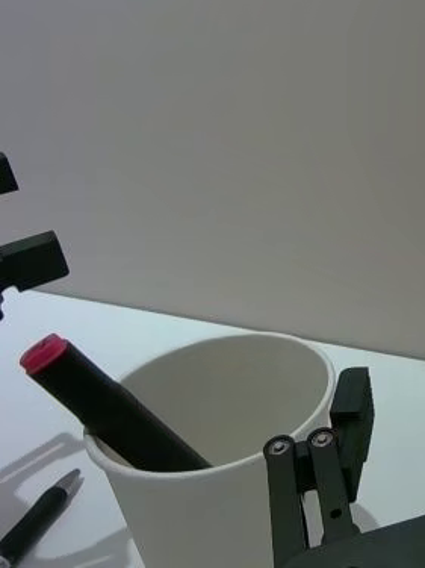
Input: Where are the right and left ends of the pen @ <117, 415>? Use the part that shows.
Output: <196, 480> and <32, 347>
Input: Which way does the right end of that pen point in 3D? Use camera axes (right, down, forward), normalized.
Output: [0.64, 0.72, 0.27]
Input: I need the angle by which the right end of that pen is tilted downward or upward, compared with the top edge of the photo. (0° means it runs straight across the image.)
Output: 39 deg down
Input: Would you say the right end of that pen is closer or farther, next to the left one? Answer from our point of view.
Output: Farther
